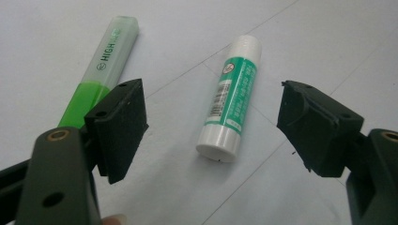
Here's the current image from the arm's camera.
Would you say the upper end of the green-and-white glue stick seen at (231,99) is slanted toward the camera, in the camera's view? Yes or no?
No.
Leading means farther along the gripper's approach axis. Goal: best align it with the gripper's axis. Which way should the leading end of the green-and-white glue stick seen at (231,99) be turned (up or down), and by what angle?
Turn it down by 43°.
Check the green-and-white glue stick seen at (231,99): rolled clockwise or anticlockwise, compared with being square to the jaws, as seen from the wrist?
Clockwise.
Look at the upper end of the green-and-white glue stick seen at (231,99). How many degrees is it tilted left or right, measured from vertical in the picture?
Right by 16°.
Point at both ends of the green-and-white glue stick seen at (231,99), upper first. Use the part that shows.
(250,35) and (214,160)
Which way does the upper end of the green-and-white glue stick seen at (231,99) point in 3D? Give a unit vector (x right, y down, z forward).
(0.31, -0.83, 0.46)
